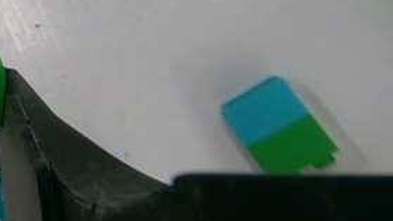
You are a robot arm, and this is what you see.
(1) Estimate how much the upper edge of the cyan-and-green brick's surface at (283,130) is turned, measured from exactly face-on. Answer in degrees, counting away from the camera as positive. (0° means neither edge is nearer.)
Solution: -7
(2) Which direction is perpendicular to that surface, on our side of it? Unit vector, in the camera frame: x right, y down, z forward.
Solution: (-0.01, 0.10, -0.99)
